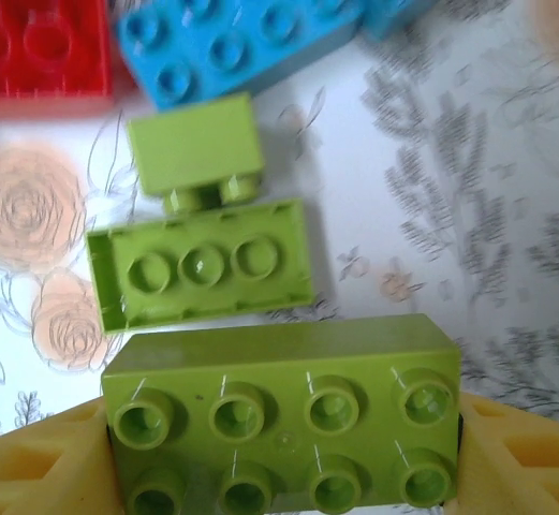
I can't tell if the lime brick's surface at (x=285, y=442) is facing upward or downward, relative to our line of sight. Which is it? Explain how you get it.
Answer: Normal (right, down, forward): x=0.01, y=0.19, z=-0.98
Result: down
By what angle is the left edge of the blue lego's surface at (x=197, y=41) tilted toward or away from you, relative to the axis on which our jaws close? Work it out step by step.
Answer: Normal (right, down, forward): x=0.06, y=0.08, z=-0.99
Line between the fingertips: x=1.00, y=-0.02, z=0.00
Result: 3° toward
